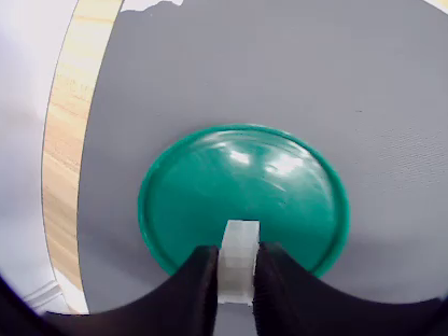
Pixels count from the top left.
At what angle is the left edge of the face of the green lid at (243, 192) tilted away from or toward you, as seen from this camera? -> 7 degrees away
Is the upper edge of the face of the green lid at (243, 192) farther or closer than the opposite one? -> Closer
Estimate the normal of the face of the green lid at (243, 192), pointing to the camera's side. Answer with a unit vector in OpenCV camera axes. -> x=-0.19, y=0.17, z=-0.97
